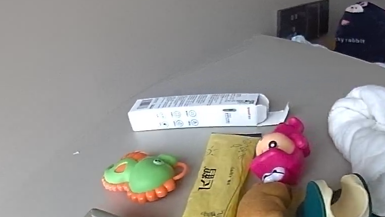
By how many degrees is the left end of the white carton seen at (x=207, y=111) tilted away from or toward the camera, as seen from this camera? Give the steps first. Ends: left (x=128, y=118); right (x=288, y=110)
Axis, right to left (right, down, forward): (-0.95, 0.03, 0.30)
Result: 16° away from the camera
